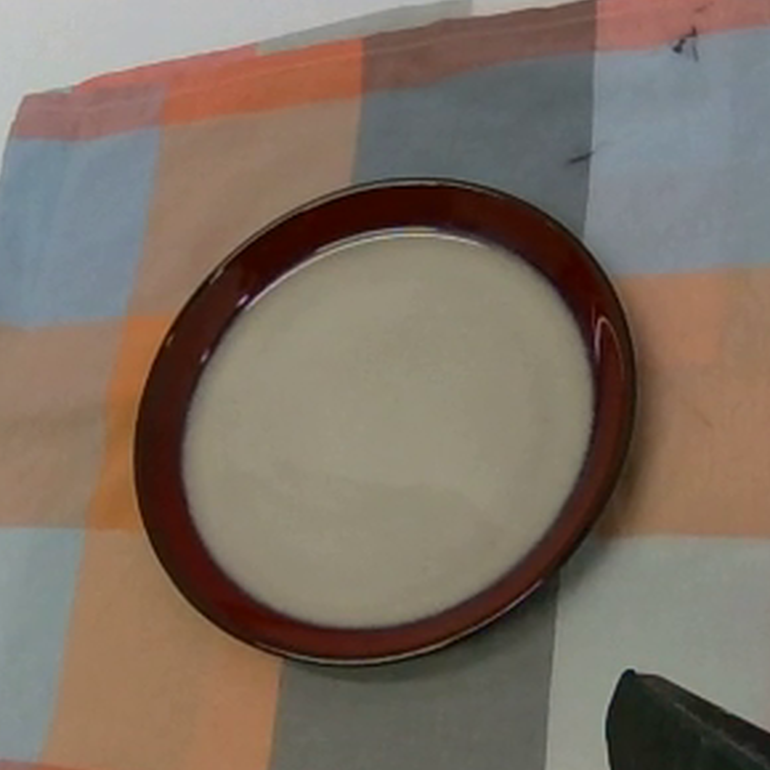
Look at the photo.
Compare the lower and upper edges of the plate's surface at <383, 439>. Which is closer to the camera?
lower
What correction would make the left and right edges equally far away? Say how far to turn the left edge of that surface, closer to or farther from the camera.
turn it closer to the camera by 19 degrees
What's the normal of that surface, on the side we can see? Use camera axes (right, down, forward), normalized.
[-0.31, -0.42, -0.86]
